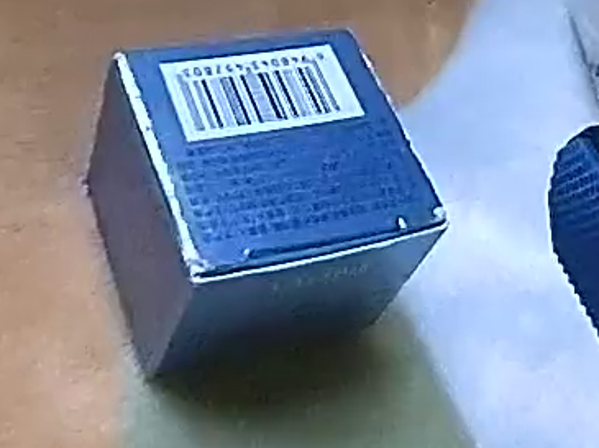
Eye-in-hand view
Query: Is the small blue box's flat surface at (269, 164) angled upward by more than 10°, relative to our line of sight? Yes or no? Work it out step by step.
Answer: Normal (right, down, forward): [0.27, -0.29, -0.92]
Result: yes
